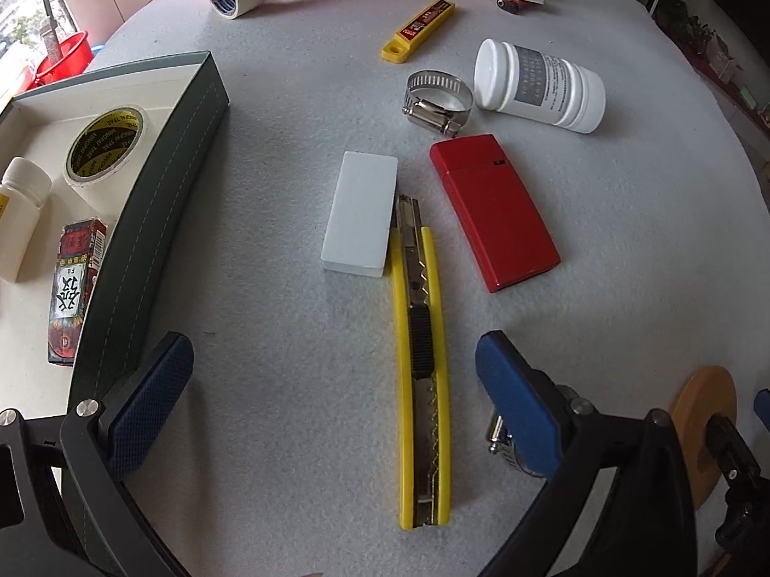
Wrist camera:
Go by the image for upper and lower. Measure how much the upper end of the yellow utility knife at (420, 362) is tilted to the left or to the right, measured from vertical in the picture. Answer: 3 deg to the left
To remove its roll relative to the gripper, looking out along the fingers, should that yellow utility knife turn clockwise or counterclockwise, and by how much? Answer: 0 deg
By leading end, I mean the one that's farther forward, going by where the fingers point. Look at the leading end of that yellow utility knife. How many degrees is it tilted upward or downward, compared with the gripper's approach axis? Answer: 49 deg upward
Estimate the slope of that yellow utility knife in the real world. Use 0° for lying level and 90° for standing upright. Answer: 1 deg
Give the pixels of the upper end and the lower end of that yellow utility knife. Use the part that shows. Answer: (404, 194) and (422, 528)
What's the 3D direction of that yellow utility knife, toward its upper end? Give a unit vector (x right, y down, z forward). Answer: x=-0.06, y=-0.95, z=0.30
